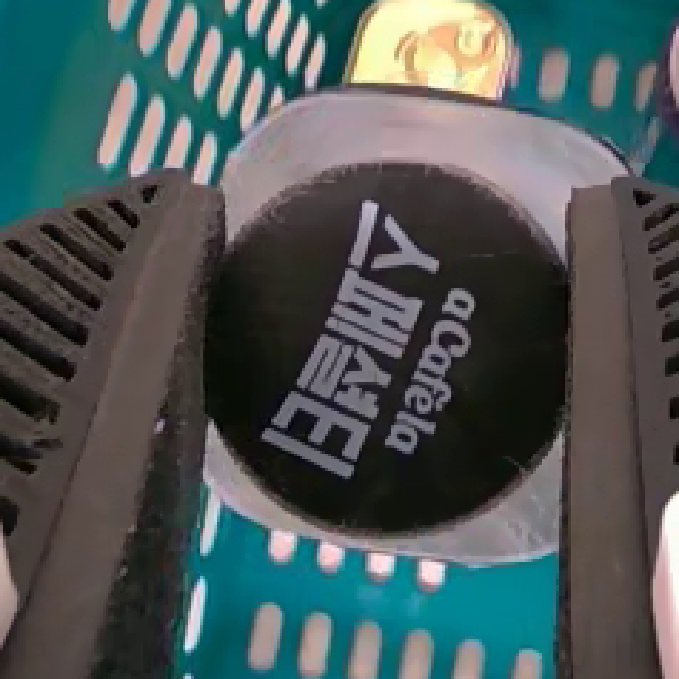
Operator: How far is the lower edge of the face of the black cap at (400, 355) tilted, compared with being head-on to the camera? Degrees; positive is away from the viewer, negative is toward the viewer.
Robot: 7
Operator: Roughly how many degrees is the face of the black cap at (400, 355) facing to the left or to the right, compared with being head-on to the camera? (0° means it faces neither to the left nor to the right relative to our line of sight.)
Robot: 7° to the left
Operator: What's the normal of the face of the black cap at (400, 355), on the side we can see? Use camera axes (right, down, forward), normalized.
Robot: (-0.17, 0.10, -0.98)
